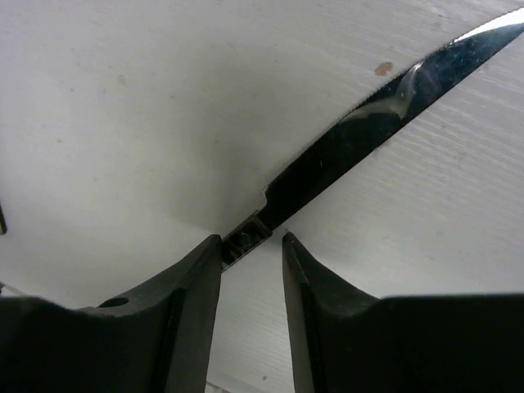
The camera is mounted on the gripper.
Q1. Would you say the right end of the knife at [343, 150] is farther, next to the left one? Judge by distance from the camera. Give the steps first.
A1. Ends: right [517, 1]; left [215, 260]
Axis, left to right (right, down, forward): x=0.66, y=-0.60, z=-0.45
Result: No

